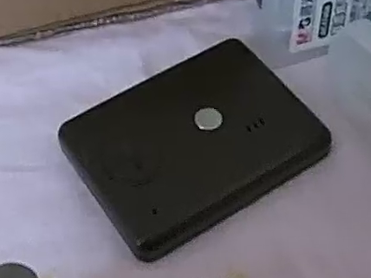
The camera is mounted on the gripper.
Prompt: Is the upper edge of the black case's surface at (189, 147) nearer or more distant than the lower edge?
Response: more distant

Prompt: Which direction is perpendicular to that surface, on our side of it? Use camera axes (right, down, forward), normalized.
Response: (-0.03, -0.58, -0.82)

